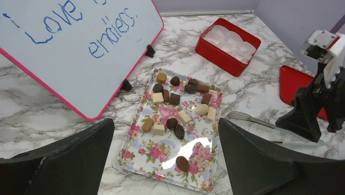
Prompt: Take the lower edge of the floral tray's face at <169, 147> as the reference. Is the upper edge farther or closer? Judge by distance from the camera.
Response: Farther

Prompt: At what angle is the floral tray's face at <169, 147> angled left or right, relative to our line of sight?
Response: Right by 12 degrees

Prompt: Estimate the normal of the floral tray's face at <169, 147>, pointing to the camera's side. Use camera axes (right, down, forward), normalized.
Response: [0.21, -0.54, -0.81]

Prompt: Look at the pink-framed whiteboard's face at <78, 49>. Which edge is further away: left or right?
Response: The right edge

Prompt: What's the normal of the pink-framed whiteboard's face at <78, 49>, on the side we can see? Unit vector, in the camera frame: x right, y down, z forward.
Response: [0.81, -0.05, -0.58]

